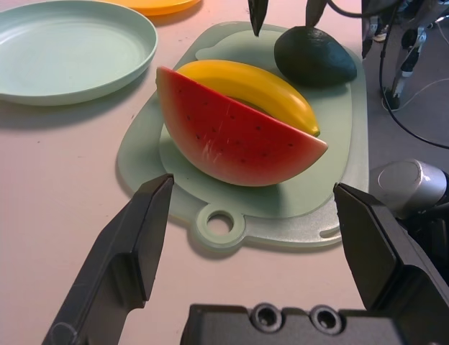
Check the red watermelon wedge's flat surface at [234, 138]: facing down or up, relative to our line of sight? Down
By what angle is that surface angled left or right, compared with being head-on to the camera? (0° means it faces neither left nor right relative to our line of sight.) Left by 21 degrees
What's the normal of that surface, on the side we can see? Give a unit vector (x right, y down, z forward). x=-0.39, y=0.33, z=-0.86
